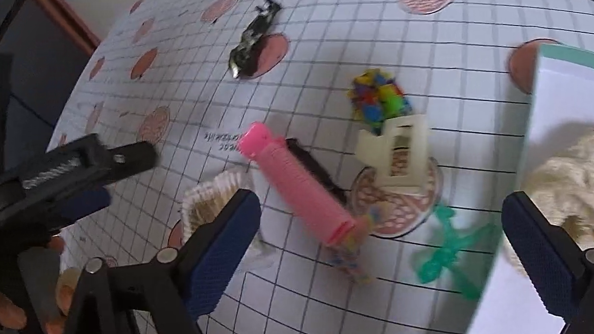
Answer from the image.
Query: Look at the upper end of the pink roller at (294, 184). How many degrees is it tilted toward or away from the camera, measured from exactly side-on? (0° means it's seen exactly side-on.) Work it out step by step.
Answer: Ends: upper (248, 127); lower (344, 238)
Axis, lower to upper (right, down, forward): x=-0.52, y=-0.57, z=0.64
Result: 40° away
